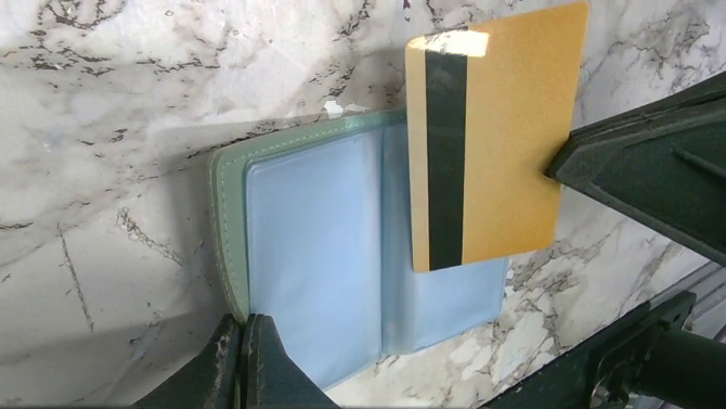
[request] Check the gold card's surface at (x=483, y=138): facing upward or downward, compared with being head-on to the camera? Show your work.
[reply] Normal (right, down, forward): x=0.26, y=0.42, z=-0.87
Result: Downward
